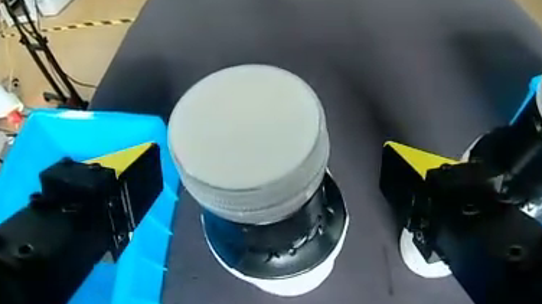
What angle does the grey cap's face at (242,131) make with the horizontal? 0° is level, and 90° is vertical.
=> 7°
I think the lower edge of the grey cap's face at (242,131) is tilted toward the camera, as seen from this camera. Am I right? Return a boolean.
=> True
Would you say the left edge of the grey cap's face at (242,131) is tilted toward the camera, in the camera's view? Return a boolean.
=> False
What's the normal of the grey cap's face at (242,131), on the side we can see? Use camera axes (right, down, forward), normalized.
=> [-0.08, -0.40, -0.91]
